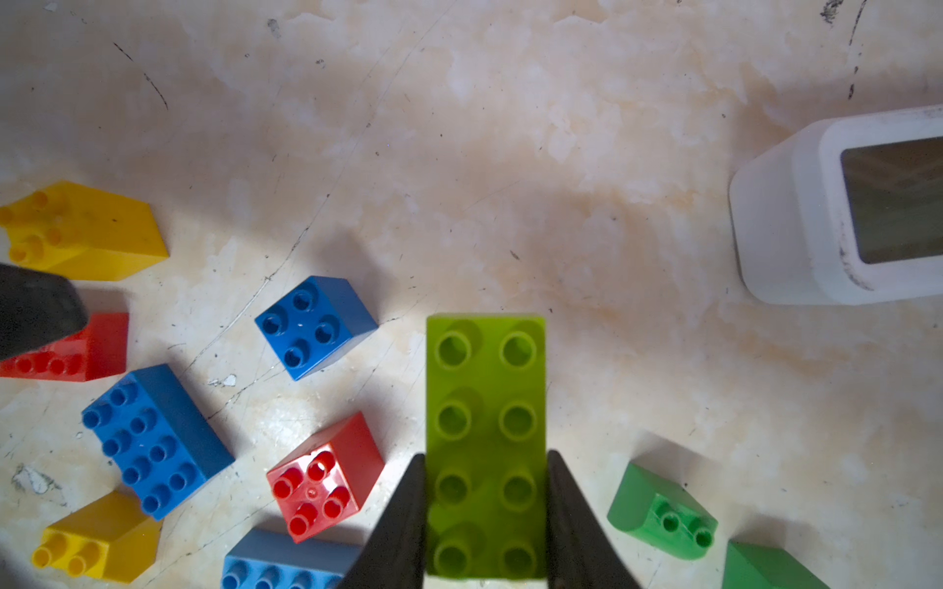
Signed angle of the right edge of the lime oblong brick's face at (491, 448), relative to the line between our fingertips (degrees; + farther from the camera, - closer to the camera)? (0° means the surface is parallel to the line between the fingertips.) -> -1
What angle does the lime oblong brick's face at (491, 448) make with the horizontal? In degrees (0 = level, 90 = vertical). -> 1 degree
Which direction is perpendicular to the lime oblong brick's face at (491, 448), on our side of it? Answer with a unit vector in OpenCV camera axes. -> [-0.03, 0.01, -1.00]
